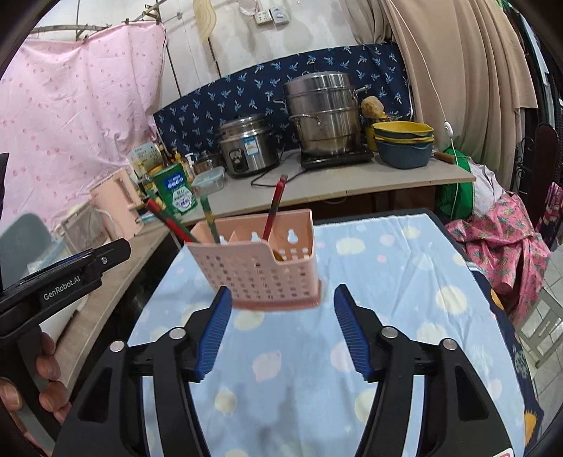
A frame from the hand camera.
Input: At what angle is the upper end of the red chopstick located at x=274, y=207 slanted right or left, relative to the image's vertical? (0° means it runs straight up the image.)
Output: right by 17 degrees
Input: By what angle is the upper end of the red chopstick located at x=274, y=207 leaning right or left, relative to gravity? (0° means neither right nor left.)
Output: right by 26 degrees
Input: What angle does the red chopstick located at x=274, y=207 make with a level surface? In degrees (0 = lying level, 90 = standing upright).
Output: 61 degrees
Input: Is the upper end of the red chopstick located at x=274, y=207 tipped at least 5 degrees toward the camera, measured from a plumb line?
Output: yes
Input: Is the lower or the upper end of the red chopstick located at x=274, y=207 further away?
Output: lower
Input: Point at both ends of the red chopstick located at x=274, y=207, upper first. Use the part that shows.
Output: x=284, y=174 and x=264, y=240
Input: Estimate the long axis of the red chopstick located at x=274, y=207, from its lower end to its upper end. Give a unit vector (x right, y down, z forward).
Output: (0.26, -0.73, -0.63)
